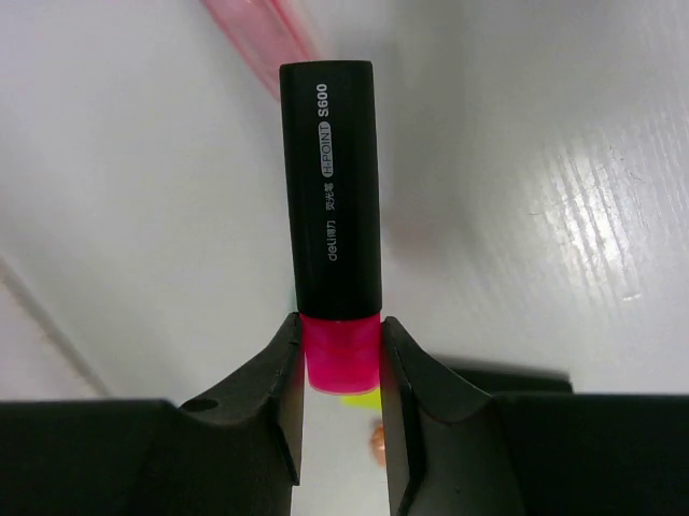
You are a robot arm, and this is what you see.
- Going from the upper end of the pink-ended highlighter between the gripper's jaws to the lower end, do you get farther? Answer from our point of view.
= Yes
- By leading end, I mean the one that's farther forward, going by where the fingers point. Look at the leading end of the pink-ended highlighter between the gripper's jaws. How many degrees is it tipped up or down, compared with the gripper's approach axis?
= Up by 64 degrees
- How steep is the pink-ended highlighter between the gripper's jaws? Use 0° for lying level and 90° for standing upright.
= 3 degrees
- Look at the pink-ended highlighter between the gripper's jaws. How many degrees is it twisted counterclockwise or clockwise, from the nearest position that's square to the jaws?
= Counterclockwise by 3 degrees
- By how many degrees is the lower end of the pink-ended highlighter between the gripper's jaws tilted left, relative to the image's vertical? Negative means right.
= -4
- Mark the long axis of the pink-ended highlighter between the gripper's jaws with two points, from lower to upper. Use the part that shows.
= 347,394 and 323,61
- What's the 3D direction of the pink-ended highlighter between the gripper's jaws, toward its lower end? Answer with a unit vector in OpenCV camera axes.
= (0.06, 0.92, 0.38)
